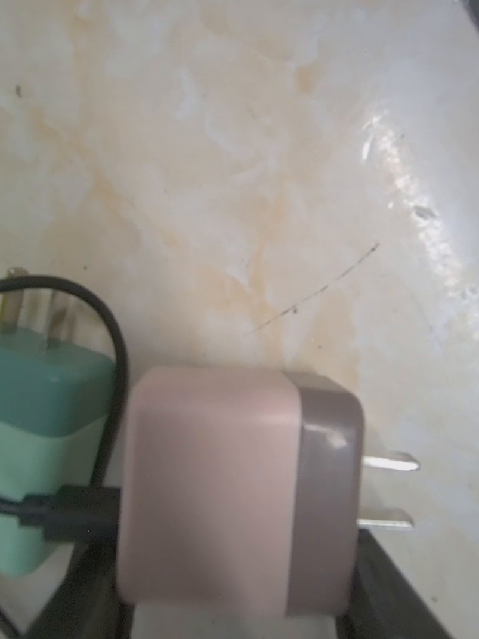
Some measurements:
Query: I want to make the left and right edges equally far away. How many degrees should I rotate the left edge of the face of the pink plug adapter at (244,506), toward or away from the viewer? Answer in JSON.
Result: {"turn": "away", "degrees": 3}
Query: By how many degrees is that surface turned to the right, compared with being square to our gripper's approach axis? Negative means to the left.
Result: -1
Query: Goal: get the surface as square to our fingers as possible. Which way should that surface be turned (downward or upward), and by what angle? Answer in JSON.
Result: {"turn": "down", "degrees": 27}
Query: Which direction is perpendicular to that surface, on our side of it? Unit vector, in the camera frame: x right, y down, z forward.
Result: [0.04, 0.04, -1.00]
